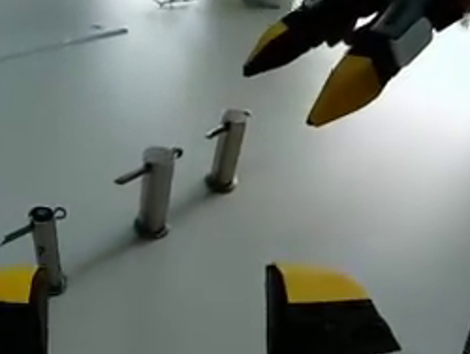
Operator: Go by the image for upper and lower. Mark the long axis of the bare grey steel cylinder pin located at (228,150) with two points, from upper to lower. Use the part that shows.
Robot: (235,108) and (219,192)
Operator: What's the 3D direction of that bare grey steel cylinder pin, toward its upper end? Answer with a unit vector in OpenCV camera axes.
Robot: x=0.18, y=-0.80, z=-0.57
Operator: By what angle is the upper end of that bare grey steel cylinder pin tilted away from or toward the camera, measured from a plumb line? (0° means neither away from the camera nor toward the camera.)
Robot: away from the camera by 2 degrees
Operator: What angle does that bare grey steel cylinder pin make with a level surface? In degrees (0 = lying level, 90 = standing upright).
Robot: 87 degrees
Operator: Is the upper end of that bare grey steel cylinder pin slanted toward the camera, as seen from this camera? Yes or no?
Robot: yes
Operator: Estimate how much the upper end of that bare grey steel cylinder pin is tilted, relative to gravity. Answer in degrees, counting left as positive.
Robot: 1
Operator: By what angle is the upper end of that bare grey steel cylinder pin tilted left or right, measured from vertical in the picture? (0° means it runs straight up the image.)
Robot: right by 11 degrees
